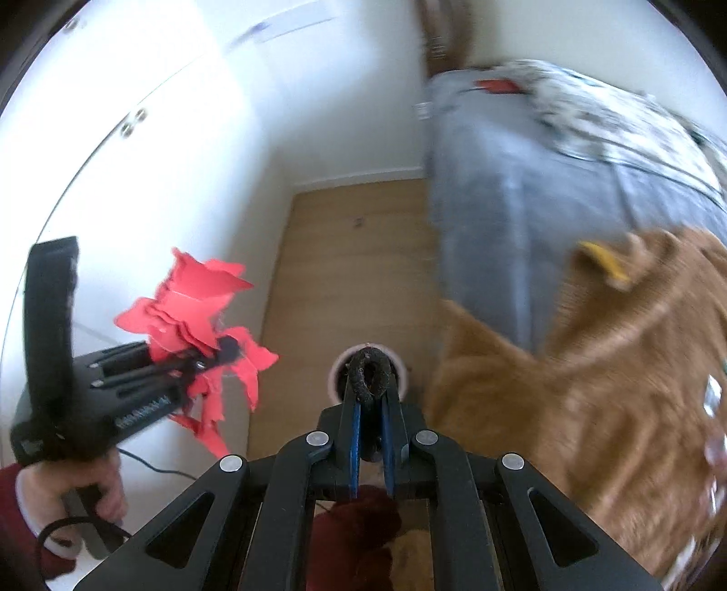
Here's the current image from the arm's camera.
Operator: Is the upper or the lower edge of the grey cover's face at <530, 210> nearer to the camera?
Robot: The lower edge.
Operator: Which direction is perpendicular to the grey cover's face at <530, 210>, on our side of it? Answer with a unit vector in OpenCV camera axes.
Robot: x=-0.26, y=-0.43, z=-0.87
